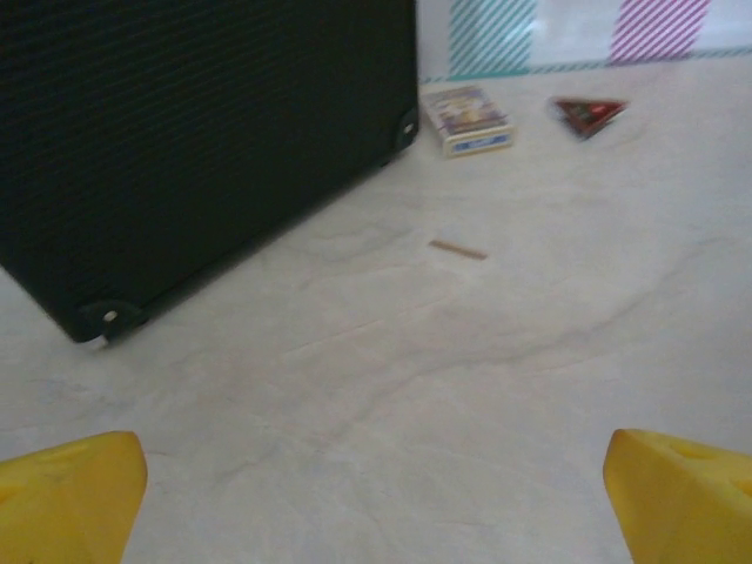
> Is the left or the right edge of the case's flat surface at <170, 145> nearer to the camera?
left
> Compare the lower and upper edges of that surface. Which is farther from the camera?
lower
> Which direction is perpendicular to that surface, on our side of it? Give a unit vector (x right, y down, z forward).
x=0.71, y=0.50, z=-0.50
